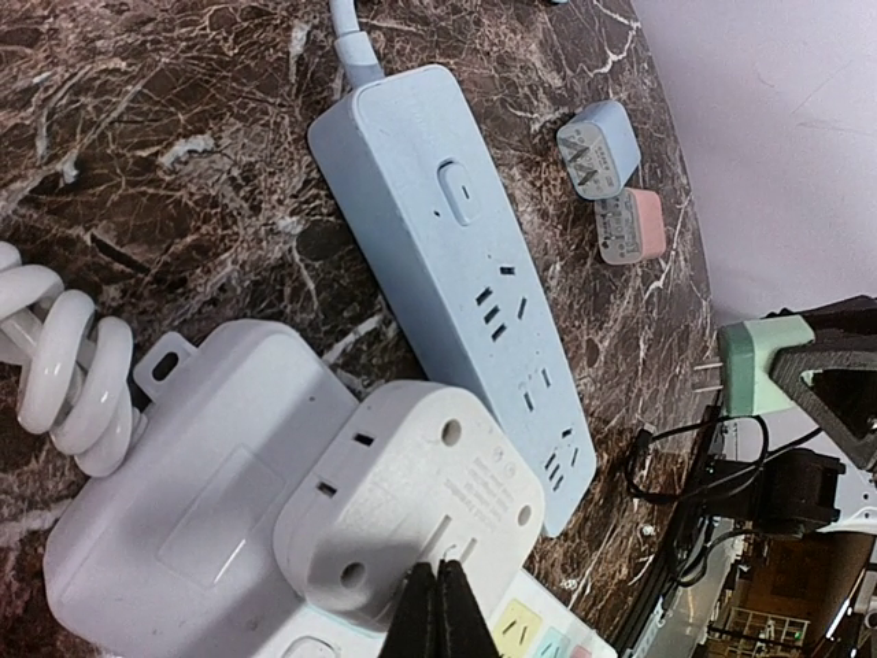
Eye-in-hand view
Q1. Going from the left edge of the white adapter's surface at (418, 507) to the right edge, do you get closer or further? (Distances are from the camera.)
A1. further

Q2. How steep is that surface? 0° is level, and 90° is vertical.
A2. 2°

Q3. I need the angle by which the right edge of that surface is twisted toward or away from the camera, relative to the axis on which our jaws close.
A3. away by 42°

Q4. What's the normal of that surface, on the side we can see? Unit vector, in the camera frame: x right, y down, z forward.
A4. [0.68, 0.02, -0.73]

